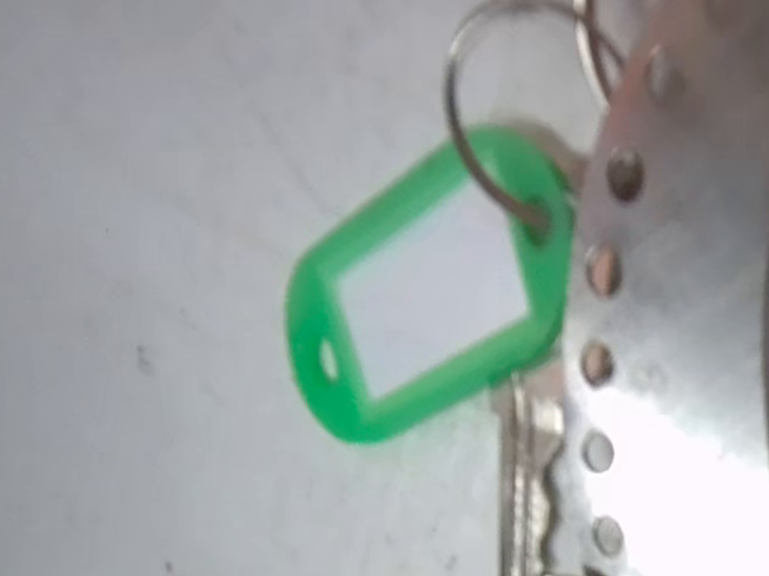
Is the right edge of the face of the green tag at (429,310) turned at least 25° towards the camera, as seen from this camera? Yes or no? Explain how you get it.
Normal (right, down, forward): (-0.76, -0.11, -0.64)
Result: yes
